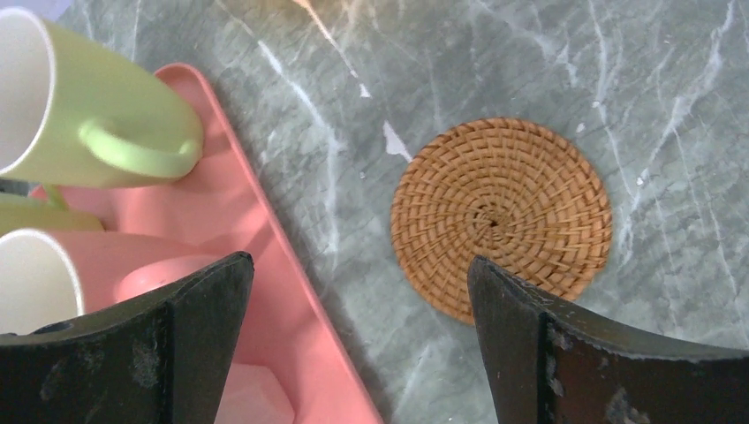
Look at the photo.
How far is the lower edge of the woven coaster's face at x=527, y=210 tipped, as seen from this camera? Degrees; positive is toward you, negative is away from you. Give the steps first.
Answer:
Normal (right, down, forward): x=-0.33, y=-0.07, z=-0.94
Result: 4
